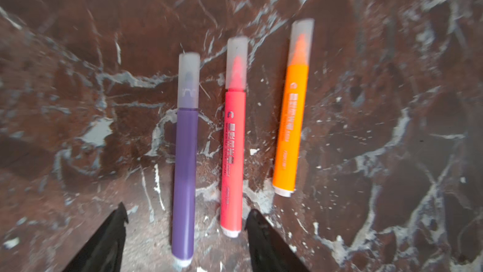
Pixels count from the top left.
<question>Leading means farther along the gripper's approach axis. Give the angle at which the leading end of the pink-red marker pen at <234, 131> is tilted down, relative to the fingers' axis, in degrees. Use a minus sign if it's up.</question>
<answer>-61</answer>
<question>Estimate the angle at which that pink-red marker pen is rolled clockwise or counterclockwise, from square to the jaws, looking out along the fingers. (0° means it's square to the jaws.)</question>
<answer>clockwise by 3°</answer>
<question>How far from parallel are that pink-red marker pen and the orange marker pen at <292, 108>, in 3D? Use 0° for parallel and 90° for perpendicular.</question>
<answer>8°</answer>
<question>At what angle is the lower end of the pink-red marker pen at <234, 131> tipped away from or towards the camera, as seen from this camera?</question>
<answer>away from the camera by 5°</answer>
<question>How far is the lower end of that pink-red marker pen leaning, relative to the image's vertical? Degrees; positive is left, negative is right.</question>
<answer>1</answer>
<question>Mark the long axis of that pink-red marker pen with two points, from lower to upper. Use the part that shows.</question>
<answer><231, 237> and <236, 36></answer>
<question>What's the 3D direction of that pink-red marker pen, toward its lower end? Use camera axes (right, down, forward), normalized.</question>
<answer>(-0.04, 0.99, 0.09)</answer>
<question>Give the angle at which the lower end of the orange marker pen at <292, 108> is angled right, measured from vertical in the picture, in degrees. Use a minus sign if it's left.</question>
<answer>-7</answer>
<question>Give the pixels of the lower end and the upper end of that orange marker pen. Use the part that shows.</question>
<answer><281, 195> and <303, 18></answer>
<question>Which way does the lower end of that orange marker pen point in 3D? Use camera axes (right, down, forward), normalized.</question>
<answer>(-0.16, 0.99, 0.02)</answer>
